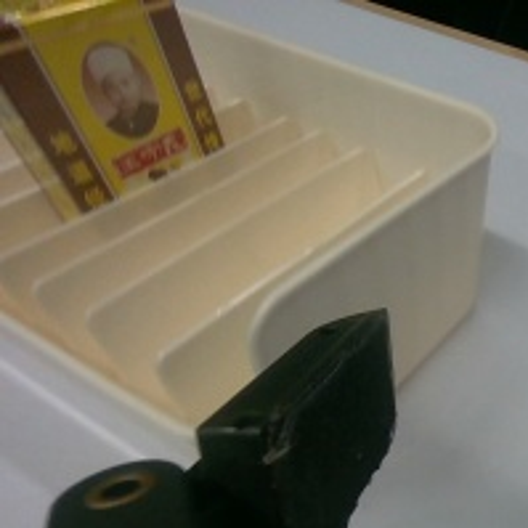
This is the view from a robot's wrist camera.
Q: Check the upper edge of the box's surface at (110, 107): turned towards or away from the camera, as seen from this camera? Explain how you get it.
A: Normal (right, down, forward): (0.65, 0.39, -0.65)
Result: towards the camera
